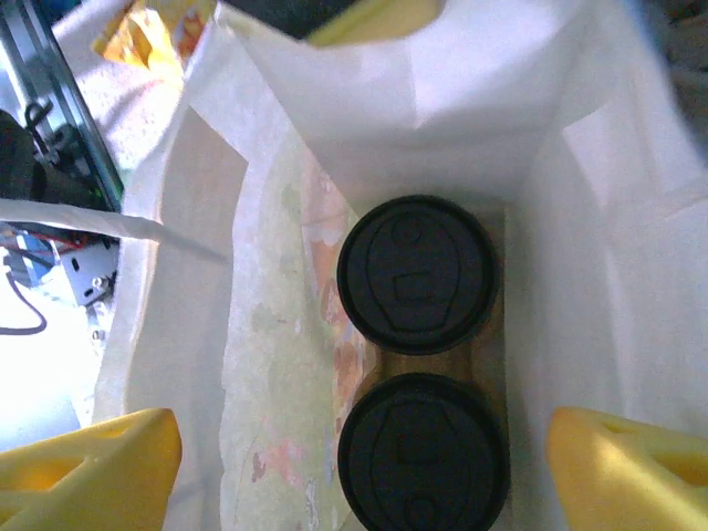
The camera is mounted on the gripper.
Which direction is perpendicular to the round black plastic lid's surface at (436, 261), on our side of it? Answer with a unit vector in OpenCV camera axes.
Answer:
x=-0.23, y=-0.11, z=-0.97
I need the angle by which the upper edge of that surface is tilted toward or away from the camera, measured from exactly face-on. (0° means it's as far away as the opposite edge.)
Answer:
away by 7°
